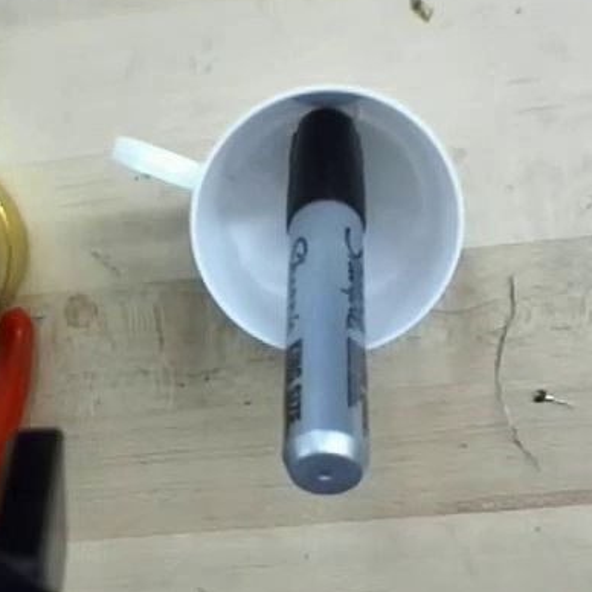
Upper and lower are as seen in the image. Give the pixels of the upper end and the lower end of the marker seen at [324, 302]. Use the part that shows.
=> [325, 108] and [323, 493]
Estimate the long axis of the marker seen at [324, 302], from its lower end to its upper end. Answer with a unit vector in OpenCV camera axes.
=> (0.02, -0.70, 0.71)
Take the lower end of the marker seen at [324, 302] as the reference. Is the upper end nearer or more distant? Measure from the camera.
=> more distant
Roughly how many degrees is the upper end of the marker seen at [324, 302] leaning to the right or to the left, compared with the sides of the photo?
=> 0°
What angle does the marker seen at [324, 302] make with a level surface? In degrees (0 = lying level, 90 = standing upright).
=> 52°
